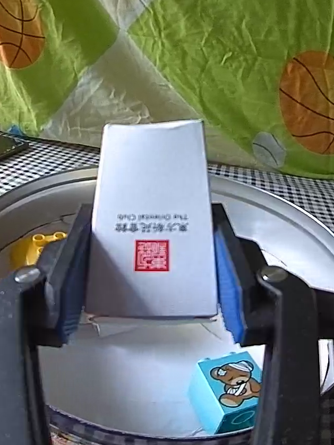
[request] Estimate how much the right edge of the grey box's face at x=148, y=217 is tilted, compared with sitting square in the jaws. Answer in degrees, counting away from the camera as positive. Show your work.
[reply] Normal (right, down, forward): (-0.01, -0.38, -0.93)
Line between the fingertips: (1.00, 0.00, 0.07)
Result: -4
